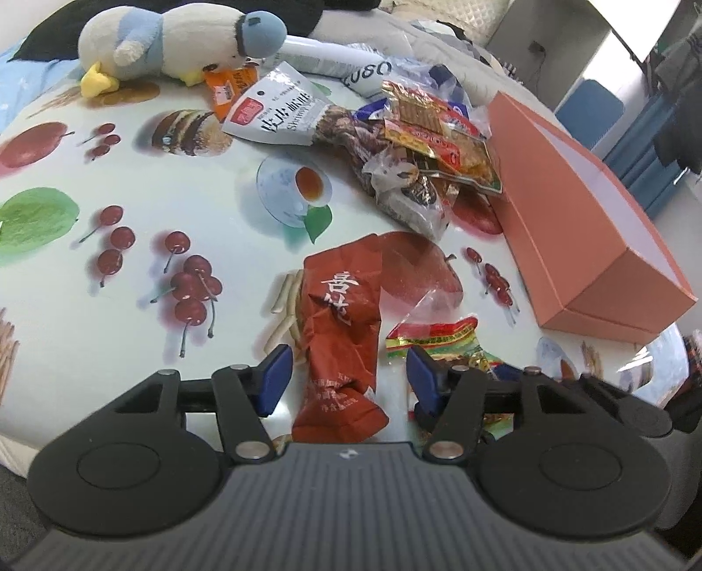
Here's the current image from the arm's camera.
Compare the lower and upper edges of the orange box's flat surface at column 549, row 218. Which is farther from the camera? Upper
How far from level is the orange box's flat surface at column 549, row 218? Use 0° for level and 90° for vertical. 89°
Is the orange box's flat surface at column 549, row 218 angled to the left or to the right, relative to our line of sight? Left
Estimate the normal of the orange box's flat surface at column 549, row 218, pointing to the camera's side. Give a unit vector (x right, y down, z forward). x=-0.94, y=-0.20, z=-0.28
